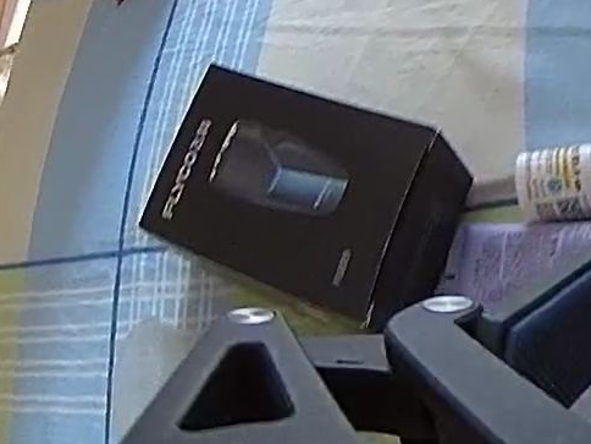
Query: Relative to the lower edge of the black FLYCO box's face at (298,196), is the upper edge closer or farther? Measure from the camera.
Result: farther
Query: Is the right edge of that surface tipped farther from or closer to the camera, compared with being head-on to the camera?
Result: closer
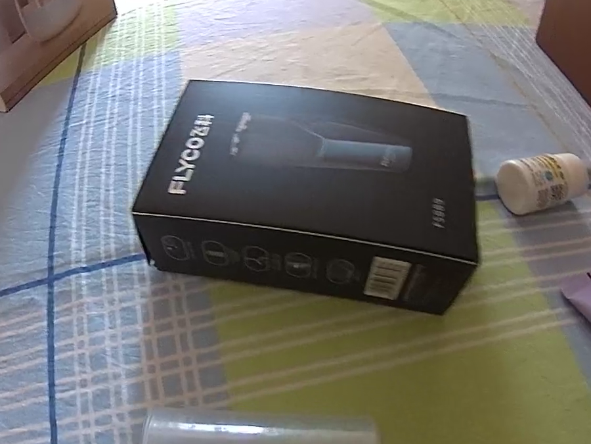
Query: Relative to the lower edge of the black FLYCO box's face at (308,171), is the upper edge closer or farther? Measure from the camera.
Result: farther
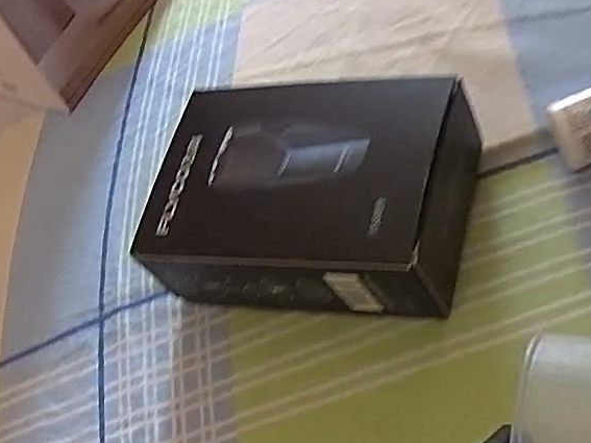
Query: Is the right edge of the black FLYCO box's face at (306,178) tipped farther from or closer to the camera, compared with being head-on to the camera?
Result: closer
